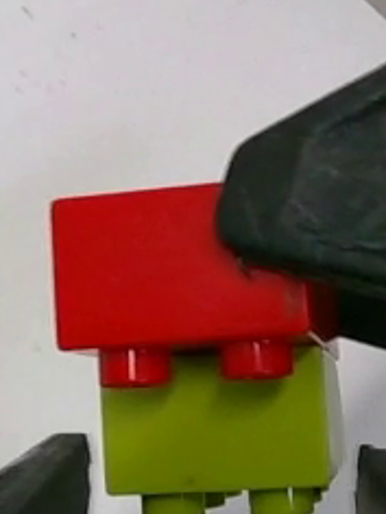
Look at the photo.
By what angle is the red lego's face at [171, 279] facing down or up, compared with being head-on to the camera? 3° up.
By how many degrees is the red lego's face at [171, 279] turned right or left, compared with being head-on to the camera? 16° left.
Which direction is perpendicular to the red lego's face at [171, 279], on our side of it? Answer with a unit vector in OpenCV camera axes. [-0.25, -0.08, -0.97]
